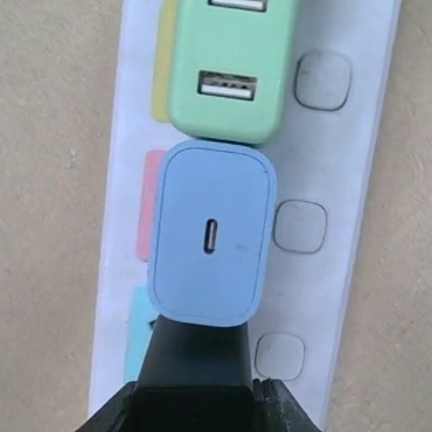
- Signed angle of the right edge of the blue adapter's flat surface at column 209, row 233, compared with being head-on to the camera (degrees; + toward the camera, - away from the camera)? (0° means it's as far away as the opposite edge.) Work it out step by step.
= Normal (right, down, forward): [-0.03, 0.10, -0.99]
Result: 3
